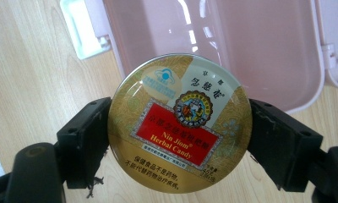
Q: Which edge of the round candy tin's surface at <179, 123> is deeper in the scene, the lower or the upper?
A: The lower edge.
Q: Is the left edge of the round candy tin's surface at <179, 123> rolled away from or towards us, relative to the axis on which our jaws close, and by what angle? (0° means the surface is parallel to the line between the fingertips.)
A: 0 deg.
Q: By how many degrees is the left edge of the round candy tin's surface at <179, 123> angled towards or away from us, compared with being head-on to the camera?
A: 6 deg towards us.
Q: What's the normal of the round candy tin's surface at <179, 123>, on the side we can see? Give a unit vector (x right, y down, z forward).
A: x=0.05, y=0.18, z=-0.98
